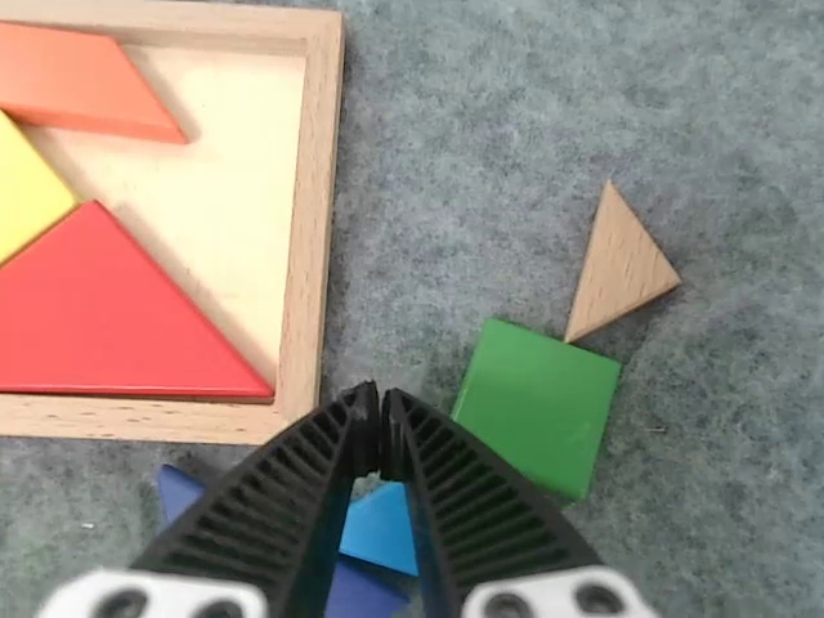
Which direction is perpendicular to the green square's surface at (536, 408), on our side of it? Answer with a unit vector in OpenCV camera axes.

x=-0.01, y=-0.24, z=-0.97

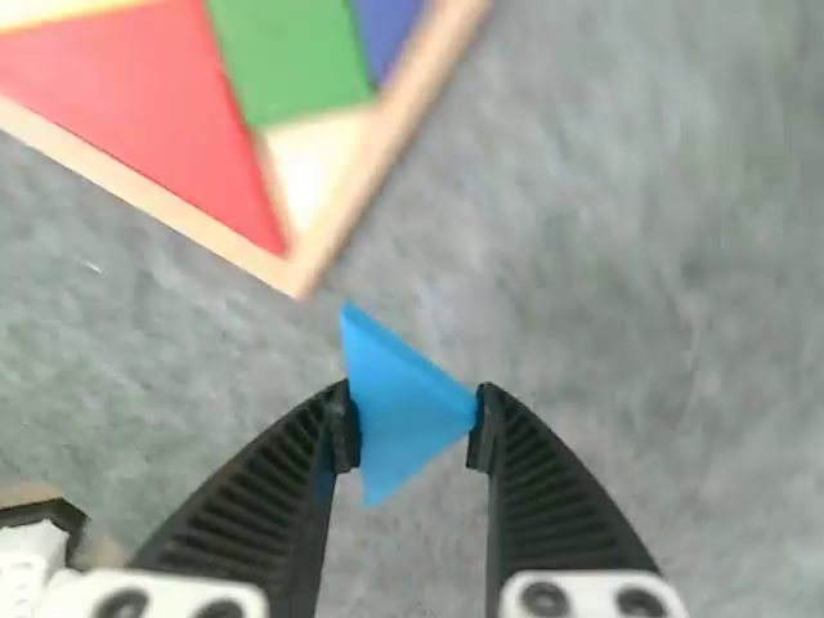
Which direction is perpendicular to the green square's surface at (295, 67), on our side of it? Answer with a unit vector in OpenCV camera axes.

x=0.10, y=0.40, z=-0.91

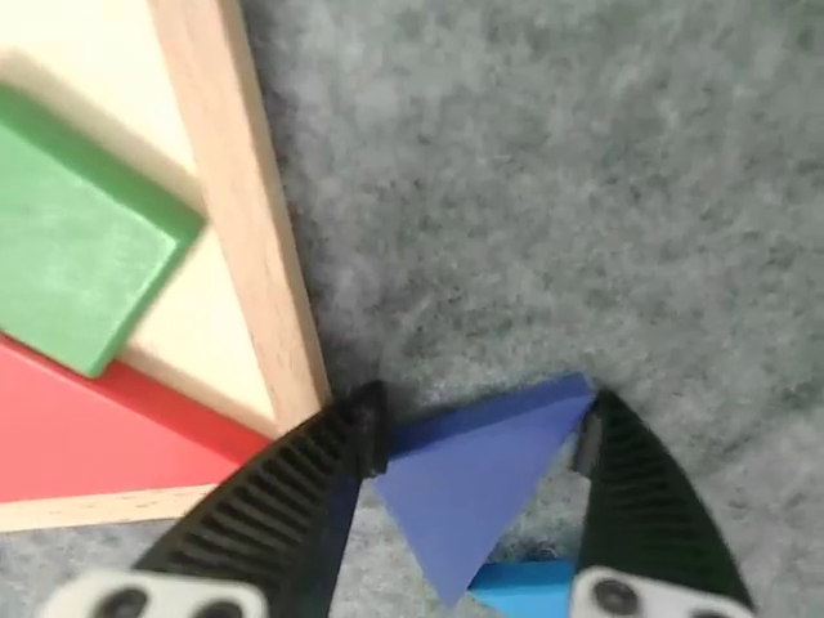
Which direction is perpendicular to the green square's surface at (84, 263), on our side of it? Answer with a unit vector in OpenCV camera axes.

x=0.00, y=0.52, z=-0.85

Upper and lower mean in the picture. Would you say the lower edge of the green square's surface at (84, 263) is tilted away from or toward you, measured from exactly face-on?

Away from me

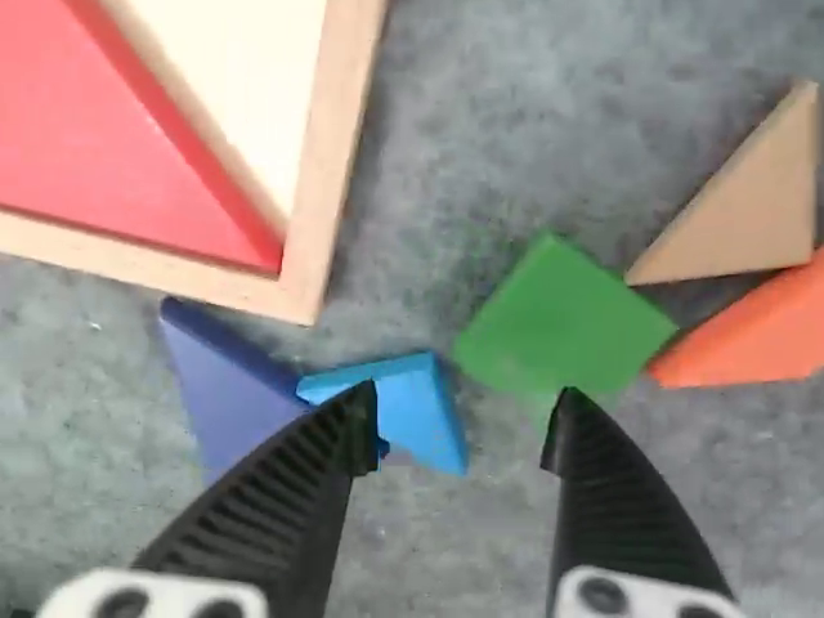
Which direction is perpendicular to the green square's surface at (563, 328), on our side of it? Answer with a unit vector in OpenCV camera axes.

x=-0.08, y=0.45, z=-0.89

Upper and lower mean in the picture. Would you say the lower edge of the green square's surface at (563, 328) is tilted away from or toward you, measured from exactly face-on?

Away from me

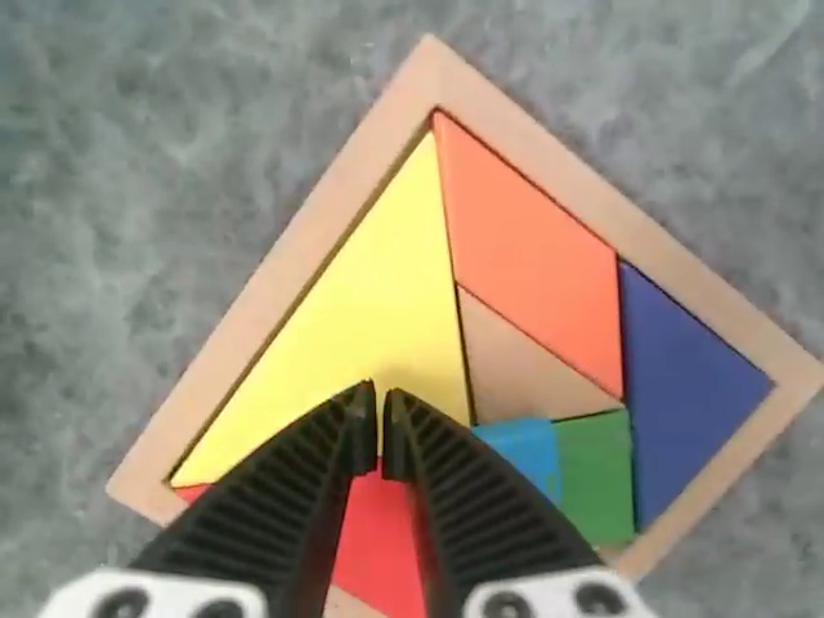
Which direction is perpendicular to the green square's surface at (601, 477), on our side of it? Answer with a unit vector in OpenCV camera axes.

x=0.13, y=0.24, z=-0.96

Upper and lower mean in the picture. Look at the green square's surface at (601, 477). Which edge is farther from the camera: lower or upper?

The lower edge

